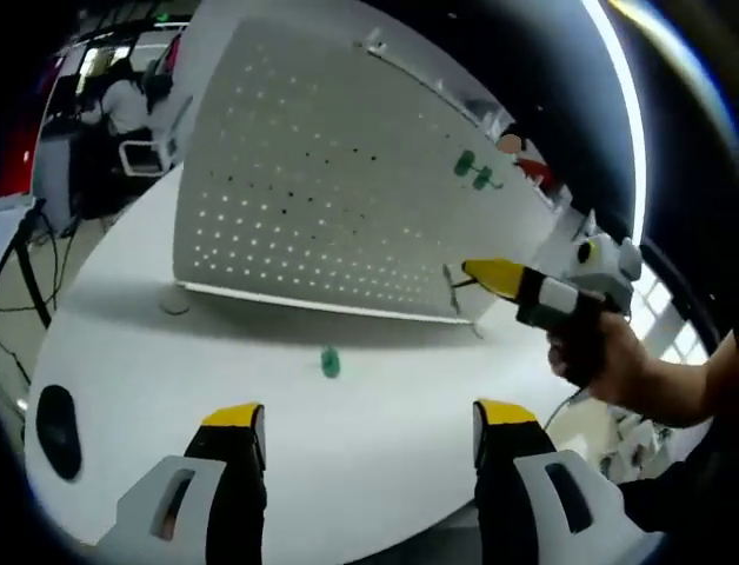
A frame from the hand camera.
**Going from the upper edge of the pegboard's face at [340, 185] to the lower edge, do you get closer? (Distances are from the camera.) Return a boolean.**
False

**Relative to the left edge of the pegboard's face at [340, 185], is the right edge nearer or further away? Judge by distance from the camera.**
Further away.

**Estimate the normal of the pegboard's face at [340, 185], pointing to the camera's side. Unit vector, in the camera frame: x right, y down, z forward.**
(0.31, 0.65, -0.70)

